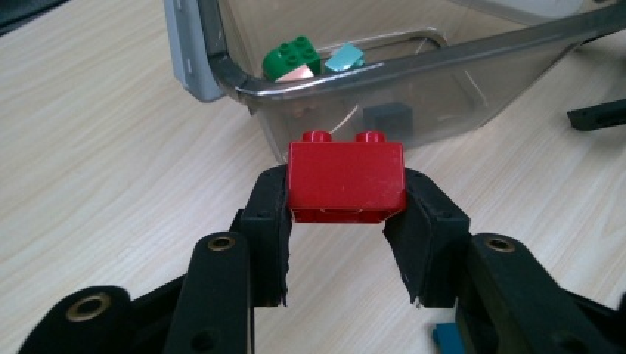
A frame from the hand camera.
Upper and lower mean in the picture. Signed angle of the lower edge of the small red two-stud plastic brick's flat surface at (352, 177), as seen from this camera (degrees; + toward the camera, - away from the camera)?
14
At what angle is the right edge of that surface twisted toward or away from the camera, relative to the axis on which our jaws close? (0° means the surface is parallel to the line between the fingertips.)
Toward the camera by 1 degree
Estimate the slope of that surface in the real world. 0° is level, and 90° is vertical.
10 degrees
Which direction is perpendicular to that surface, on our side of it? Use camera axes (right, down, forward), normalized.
(-0.02, -0.24, -0.97)
